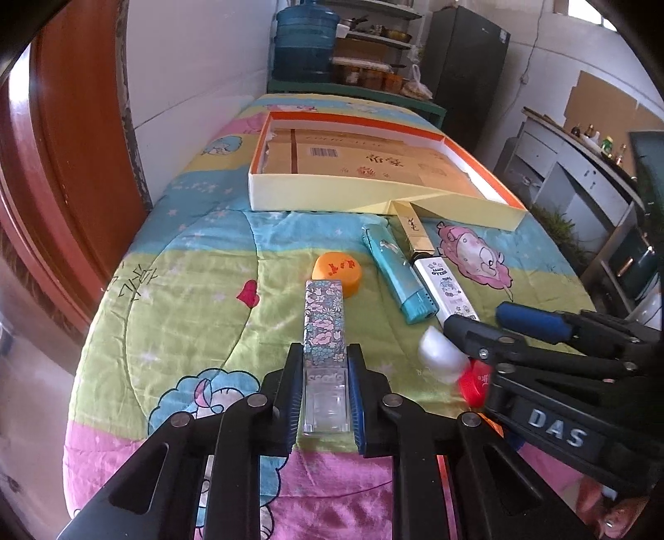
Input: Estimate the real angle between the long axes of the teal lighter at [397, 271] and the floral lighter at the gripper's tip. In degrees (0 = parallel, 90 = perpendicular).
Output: 17°
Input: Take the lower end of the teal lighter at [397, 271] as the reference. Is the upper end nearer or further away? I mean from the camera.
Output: further away
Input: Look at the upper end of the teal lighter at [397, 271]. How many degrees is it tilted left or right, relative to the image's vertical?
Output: left by 30°
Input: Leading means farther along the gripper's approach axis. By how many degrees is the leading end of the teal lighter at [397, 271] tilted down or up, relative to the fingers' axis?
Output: up by 39°
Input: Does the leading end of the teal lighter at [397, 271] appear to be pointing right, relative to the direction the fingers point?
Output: no
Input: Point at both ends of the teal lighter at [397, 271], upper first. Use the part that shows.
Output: [368, 222] and [425, 321]
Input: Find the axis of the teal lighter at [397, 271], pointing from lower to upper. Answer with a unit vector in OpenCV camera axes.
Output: (-0.31, -0.74, 0.60)
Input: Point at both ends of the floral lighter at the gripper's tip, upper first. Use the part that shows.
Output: [325, 279] and [326, 435]
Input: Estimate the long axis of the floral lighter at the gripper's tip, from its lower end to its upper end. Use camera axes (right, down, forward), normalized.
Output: (-0.02, -0.77, 0.64)
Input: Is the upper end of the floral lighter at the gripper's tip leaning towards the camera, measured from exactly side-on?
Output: no
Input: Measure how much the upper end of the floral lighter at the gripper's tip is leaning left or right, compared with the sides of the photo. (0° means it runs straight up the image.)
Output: 0°
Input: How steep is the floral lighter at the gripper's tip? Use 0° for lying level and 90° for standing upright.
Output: 2°
